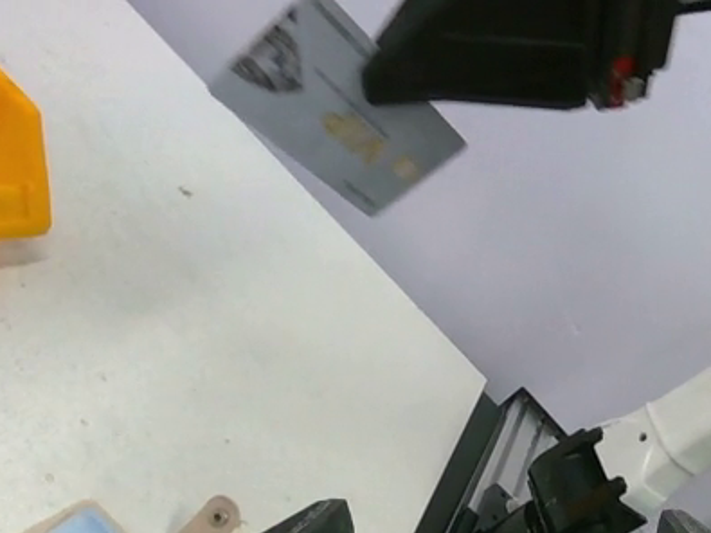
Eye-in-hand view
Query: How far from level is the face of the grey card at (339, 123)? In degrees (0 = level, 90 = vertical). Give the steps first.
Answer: Normal (right, down, forward): [0.11, 0.69, -0.71]
Up: [0.64, -0.64, -0.42]
Result: 86 degrees
